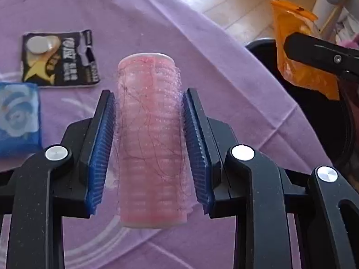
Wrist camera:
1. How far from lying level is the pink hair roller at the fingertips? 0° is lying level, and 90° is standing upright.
14°.
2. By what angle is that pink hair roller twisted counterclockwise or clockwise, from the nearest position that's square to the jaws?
Counterclockwise by 2°.
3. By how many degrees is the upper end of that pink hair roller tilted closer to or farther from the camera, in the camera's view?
Farther from the camera by 7°.
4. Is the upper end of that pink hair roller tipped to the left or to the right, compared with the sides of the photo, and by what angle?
To the left by 2°.
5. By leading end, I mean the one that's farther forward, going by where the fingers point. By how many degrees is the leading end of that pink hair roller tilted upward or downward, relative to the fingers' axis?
Upward by 46°.
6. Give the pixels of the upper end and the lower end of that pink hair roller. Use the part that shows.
column 148, row 53 and column 154, row 229
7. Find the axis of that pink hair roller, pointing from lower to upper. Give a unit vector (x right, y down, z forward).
x=-0.07, y=-0.99, z=0.14
